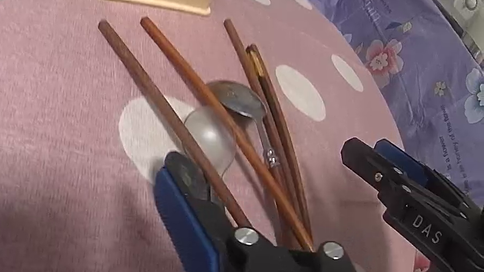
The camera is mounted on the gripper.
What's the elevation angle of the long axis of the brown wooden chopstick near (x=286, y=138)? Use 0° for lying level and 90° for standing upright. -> 1°
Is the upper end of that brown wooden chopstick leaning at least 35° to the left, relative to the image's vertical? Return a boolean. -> false
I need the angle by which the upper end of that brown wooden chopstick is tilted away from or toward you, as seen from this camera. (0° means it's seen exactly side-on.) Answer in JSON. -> {"direction": "away", "degrees": 31}
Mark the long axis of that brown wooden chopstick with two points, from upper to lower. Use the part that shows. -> (x=250, y=44) and (x=308, y=235)
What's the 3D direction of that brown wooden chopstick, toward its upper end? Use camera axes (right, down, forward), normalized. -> [-0.22, -0.82, 0.52]
